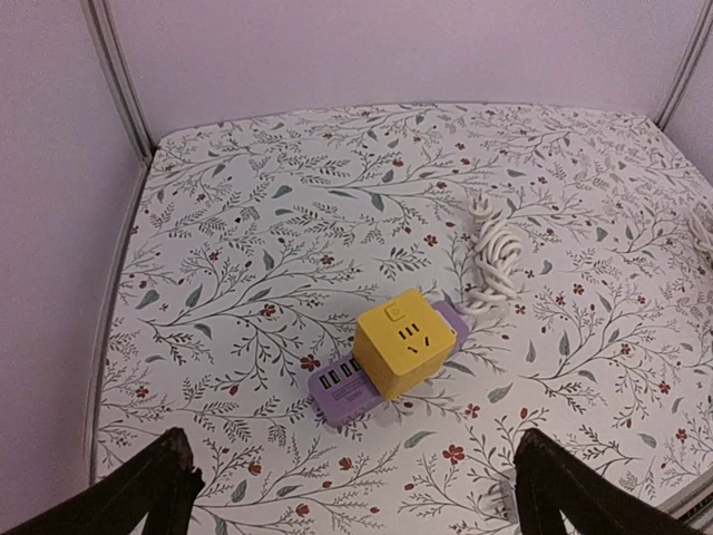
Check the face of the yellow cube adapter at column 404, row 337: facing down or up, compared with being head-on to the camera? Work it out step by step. Normal (right, down, forward): x=0.06, y=-0.61, z=-0.79
Result: up
